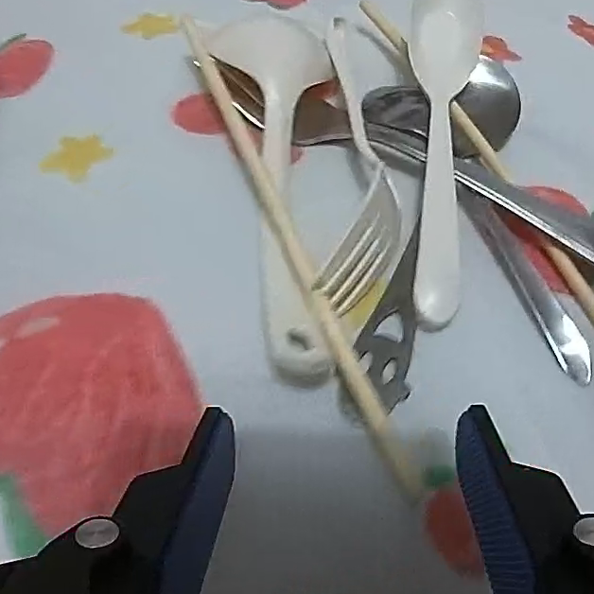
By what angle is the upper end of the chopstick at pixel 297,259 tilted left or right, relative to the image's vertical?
left by 26 deg
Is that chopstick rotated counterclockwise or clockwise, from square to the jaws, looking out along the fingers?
counterclockwise
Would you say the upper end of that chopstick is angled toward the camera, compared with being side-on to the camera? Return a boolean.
false
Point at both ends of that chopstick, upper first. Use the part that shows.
184,16 and 415,500
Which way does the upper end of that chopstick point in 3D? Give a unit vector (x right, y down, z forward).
x=-0.38, y=-0.82, z=0.42
